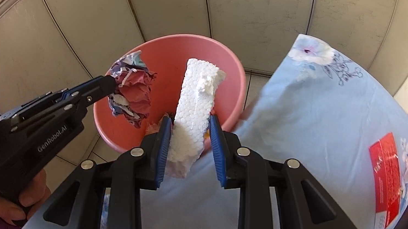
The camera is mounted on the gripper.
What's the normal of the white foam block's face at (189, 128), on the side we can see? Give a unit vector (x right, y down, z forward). [0.01, -0.38, -0.92]
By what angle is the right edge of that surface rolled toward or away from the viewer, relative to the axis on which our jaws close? 4° toward
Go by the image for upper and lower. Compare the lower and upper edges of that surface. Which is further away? upper
